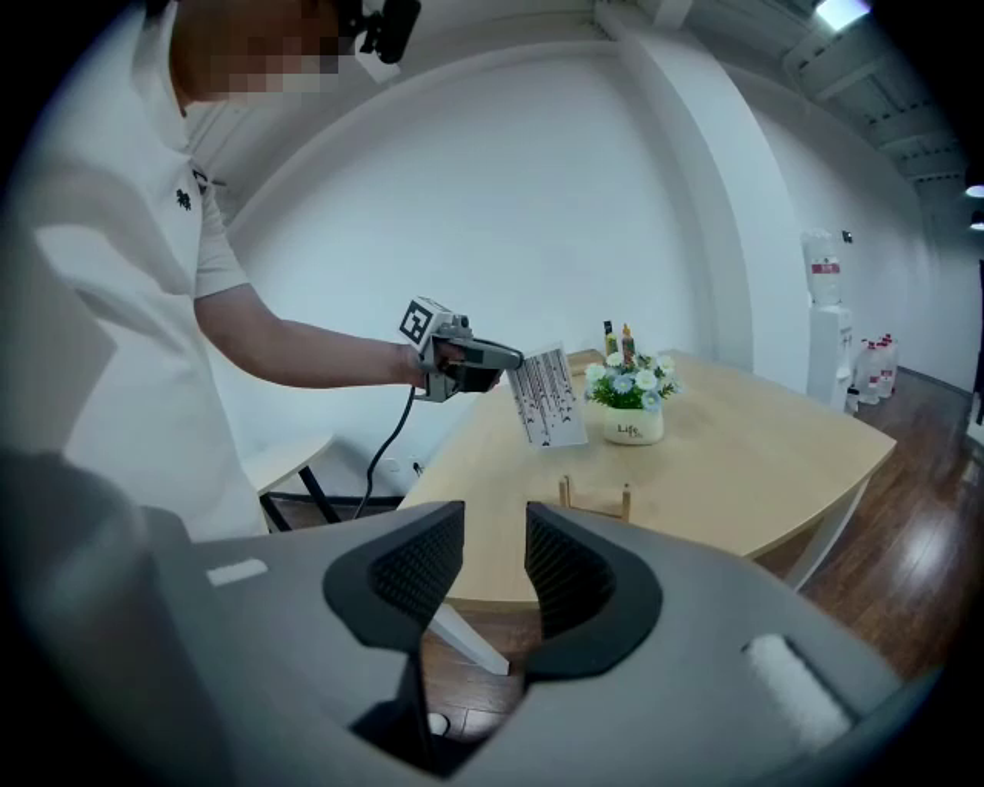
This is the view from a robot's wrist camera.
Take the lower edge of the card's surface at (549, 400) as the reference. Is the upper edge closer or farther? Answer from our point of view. closer
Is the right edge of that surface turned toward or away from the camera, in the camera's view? toward
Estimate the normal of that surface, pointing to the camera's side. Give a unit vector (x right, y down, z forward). (-0.50, 0.16, -0.85)
